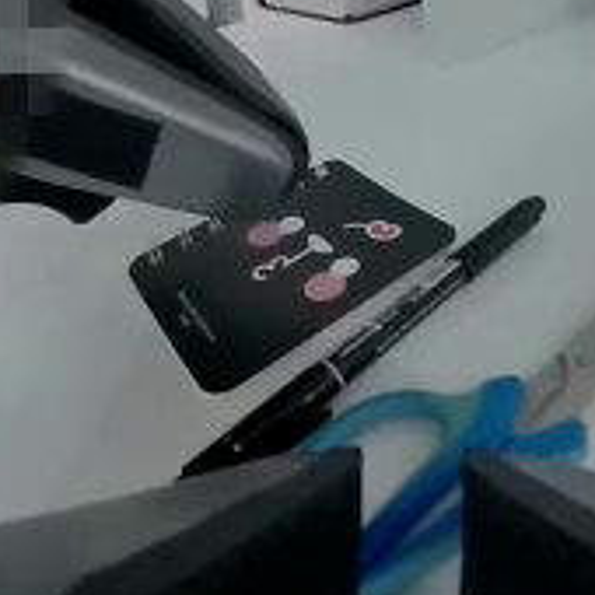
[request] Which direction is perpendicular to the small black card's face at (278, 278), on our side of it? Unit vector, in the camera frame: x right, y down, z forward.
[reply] (-0.23, -0.68, -0.70)
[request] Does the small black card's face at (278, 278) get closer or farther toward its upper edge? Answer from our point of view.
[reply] Farther
